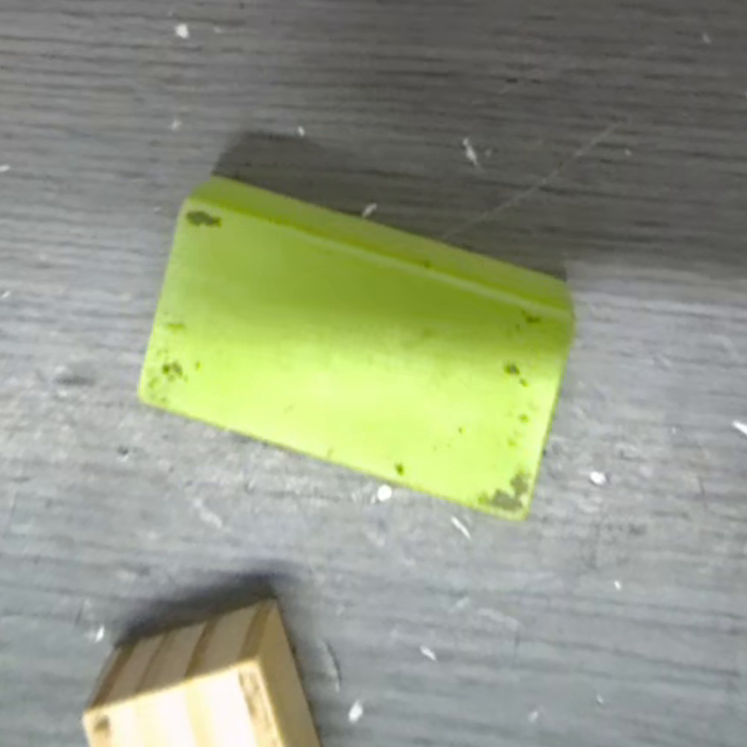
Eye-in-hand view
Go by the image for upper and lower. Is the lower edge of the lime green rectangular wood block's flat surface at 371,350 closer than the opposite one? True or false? False
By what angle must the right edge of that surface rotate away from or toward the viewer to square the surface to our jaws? Turn it 5 degrees away from the viewer
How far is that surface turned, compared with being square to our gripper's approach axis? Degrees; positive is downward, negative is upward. -26
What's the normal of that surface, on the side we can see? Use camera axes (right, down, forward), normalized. [-0.12, 0.40, -0.91]
